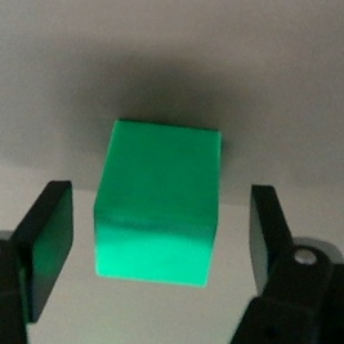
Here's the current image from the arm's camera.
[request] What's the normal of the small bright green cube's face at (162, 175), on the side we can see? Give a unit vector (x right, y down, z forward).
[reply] (0.02, -0.60, -0.80)
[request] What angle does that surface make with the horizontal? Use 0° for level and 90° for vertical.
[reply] 88°.
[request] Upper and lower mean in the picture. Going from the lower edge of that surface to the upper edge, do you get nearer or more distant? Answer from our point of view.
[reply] More distant.
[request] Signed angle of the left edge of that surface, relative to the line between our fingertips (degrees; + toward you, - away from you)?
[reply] 3
